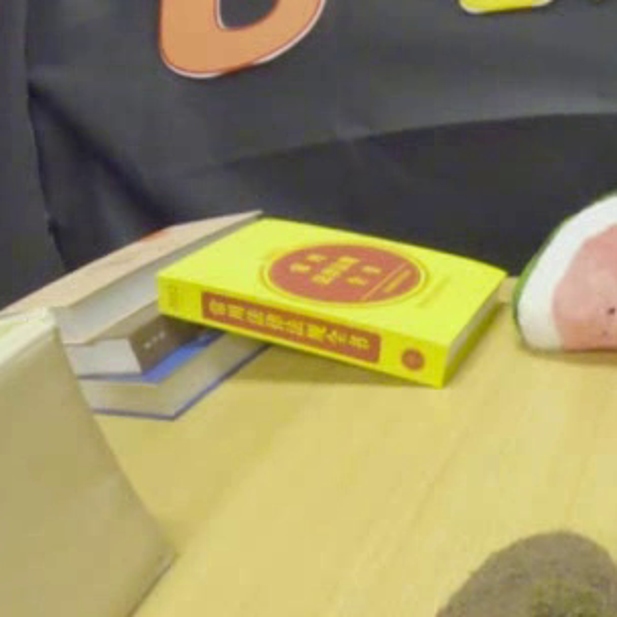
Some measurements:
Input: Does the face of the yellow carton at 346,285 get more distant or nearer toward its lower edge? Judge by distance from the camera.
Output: Nearer.
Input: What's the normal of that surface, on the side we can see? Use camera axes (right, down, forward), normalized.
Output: x=0.03, y=-0.86, z=-0.50
